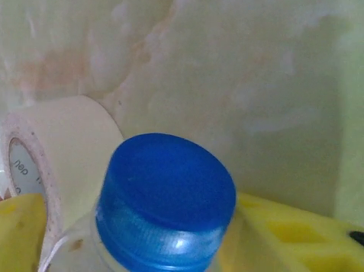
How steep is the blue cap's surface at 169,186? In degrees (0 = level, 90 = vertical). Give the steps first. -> Normal (right, down, forward): (0.23, -0.66, -0.72)
Up: (-0.63, 0.29, -0.72)
Result: 79 degrees
